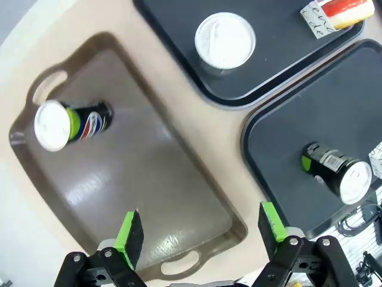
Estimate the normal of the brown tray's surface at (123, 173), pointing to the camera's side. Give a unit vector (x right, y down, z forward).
(-0.05, 0.22, -0.97)
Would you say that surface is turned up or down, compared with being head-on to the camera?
Down.
